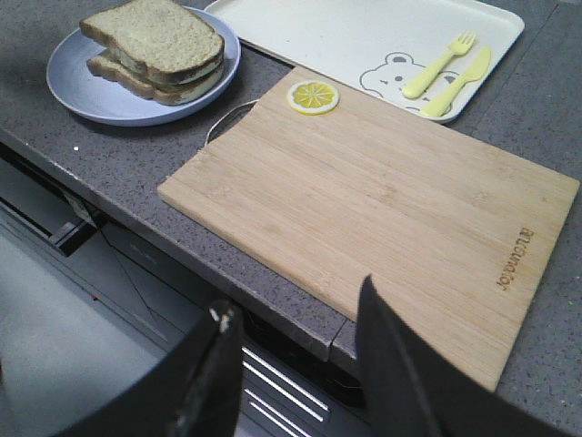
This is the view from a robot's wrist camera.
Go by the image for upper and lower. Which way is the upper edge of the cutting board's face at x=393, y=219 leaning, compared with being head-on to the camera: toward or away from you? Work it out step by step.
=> Normal (right, down, forward): (-0.01, -0.59, -0.81)
Result: Away.
